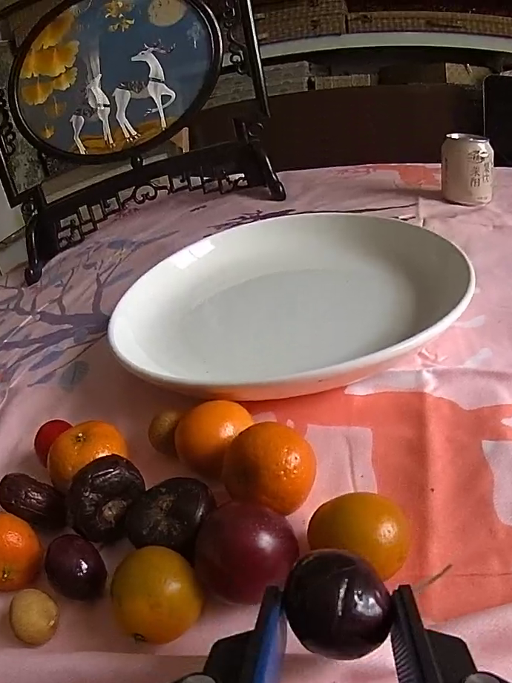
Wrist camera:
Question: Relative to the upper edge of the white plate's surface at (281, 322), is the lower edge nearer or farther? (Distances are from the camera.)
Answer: Nearer.

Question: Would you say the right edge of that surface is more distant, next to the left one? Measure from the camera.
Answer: No.

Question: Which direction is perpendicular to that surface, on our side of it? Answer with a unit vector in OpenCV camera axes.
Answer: (-0.20, -0.81, -0.54)

